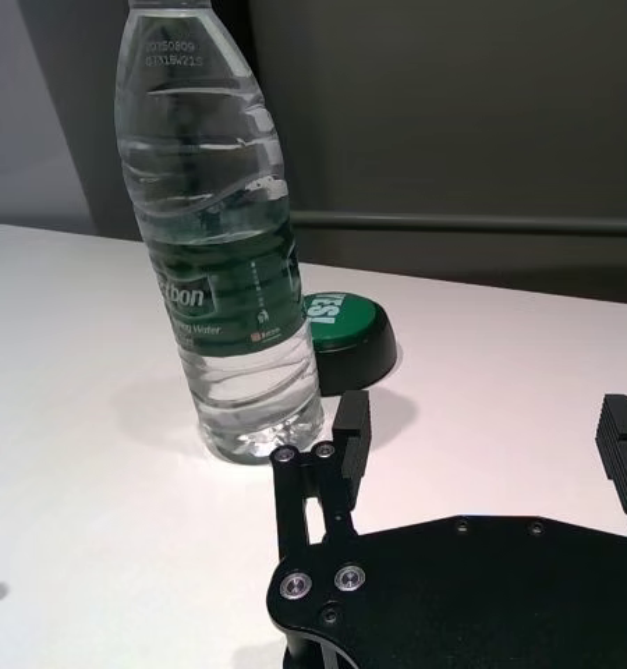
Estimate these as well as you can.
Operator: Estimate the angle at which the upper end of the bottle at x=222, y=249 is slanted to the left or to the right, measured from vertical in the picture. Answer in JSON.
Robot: {"direction": "left", "degrees": 12}
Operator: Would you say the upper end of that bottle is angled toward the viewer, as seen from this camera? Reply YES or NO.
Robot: YES
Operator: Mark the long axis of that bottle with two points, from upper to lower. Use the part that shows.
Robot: x=172, y=0 and x=266, y=460
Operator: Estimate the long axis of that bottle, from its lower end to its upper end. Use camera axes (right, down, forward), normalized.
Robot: (-0.12, -0.89, -0.45)
